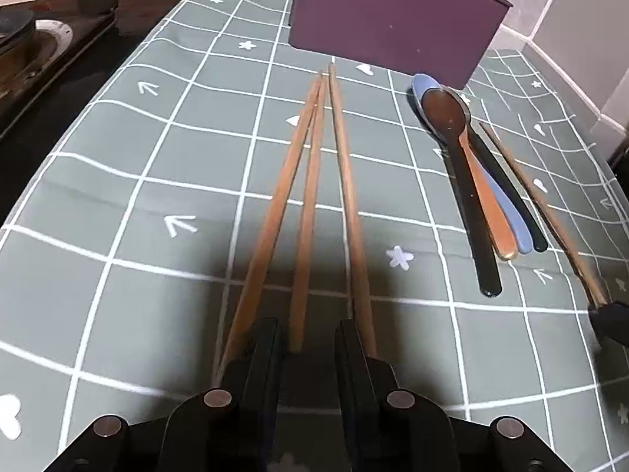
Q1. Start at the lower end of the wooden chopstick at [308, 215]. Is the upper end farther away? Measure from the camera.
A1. Yes.

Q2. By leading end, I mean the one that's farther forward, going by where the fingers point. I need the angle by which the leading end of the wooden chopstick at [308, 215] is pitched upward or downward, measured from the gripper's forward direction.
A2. 35° up.

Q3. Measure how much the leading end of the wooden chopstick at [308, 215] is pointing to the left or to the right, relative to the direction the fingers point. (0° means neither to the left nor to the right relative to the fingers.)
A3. 6° right.

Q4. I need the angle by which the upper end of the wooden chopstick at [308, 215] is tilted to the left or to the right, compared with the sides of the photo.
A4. 6° right.

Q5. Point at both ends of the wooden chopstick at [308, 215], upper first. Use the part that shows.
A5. [322, 77] and [293, 352]

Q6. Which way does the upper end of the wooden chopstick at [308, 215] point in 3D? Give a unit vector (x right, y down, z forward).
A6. [0.07, -0.77, 0.63]

